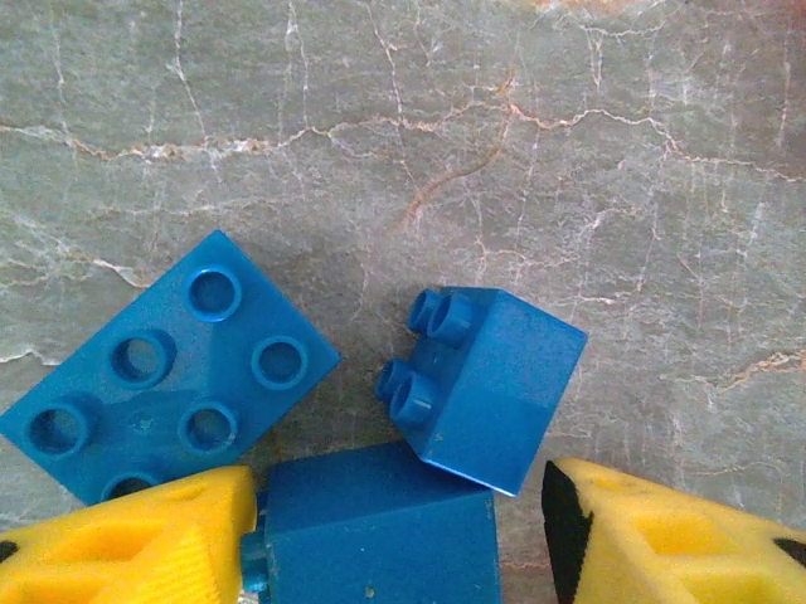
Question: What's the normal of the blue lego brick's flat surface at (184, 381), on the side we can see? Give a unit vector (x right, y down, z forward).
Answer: [0.28, 0.03, -0.96]

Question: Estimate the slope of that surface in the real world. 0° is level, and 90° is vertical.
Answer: 3°

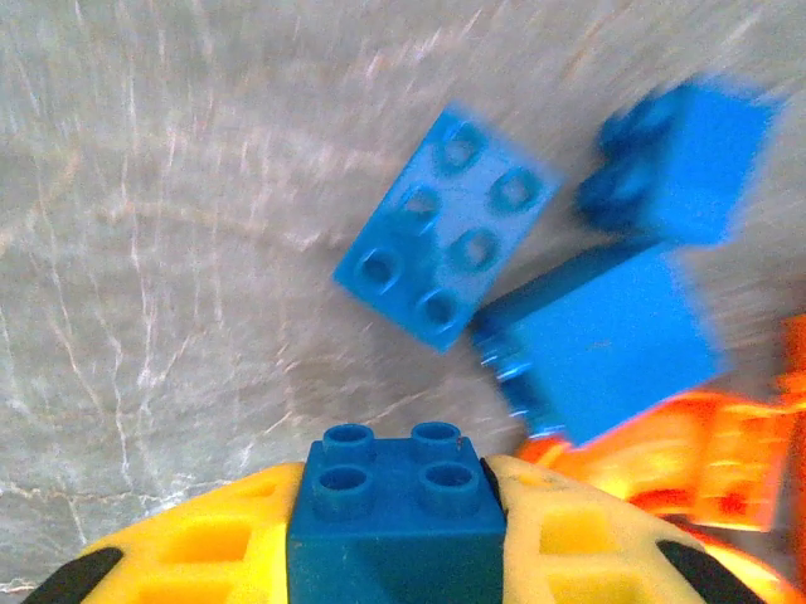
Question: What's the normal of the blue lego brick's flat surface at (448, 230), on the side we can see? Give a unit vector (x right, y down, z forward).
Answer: [0.09, 0.06, -0.99]

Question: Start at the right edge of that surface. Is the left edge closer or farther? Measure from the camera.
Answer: closer

